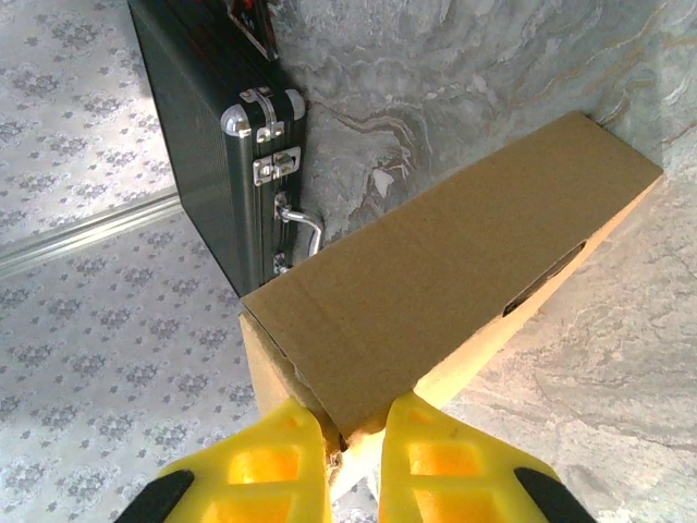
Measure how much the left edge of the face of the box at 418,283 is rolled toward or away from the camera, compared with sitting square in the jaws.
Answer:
Toward the camera by 6 deg.
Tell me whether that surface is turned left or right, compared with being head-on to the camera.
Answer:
Right.
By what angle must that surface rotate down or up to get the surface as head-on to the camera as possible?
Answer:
Turn it down by 35 deg.
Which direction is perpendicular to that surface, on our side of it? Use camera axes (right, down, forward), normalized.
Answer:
x=0.08, y=-0.61, z=-0.79
